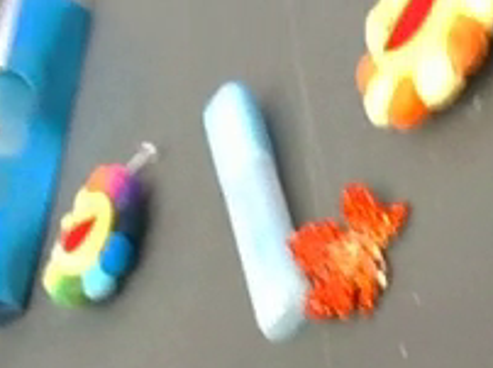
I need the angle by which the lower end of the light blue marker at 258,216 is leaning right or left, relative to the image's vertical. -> right by 14 degrees
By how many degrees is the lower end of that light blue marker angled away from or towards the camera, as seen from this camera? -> towards the camera by 47 degrees
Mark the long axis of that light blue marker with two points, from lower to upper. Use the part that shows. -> 288,338 and 225,84
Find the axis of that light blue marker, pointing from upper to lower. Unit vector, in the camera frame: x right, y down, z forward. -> (0.16, 0.65, -0.74)
